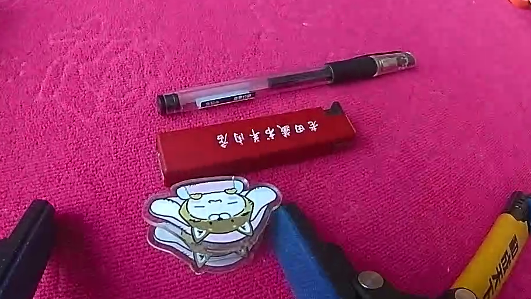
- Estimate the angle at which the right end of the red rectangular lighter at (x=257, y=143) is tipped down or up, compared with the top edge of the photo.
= 11° up
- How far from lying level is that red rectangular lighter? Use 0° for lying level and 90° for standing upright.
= 0°
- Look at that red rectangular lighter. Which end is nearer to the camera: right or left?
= Left
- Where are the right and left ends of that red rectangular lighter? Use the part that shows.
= (x=353, y=123) and (x=159, y=161)
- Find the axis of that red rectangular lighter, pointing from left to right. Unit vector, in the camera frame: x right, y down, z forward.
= [0.91, -0.18, 0.37]
